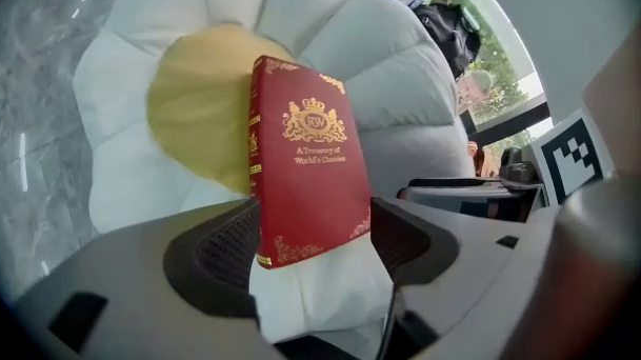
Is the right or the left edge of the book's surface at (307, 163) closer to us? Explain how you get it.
Normal (right, down, forward): [0.55, -0.09, -0.83]
Result: Left.

